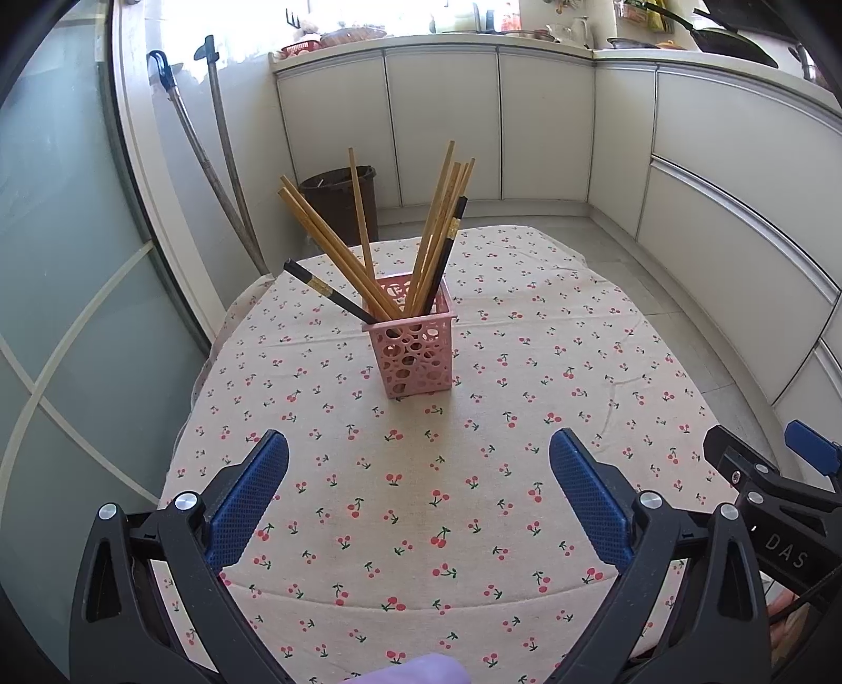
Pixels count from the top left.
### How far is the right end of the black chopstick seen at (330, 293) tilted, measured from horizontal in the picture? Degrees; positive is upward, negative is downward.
-34

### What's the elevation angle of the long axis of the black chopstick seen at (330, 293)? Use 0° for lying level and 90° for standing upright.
56°

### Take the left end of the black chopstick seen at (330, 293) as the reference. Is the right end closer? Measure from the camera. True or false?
false

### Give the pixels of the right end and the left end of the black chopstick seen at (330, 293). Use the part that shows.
(376, 324) and (284, 262)

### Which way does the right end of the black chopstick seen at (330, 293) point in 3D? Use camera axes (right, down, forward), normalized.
(0.58, 0.41, 0.70)

